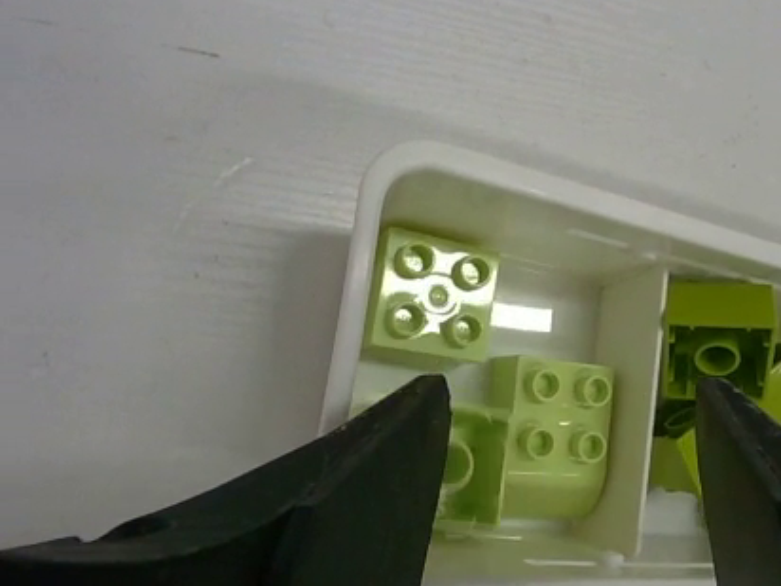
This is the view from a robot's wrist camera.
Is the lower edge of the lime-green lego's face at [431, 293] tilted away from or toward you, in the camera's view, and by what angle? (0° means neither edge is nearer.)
6 deg toward.
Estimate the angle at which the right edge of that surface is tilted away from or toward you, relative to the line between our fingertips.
30 deg away.
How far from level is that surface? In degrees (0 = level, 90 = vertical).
1 deg.
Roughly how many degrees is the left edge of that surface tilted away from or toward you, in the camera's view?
16 deg toward.
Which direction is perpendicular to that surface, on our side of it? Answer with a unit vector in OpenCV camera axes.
(0.23, -0.10, -0.97)
